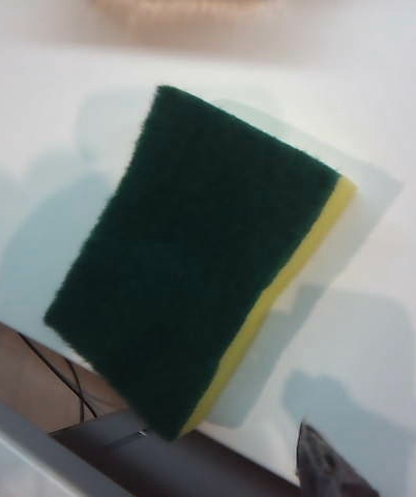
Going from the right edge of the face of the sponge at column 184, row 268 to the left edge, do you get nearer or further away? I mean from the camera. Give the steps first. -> Normal (right, down, forward): [-0.41, -0.03, -0.91]
Result: further away
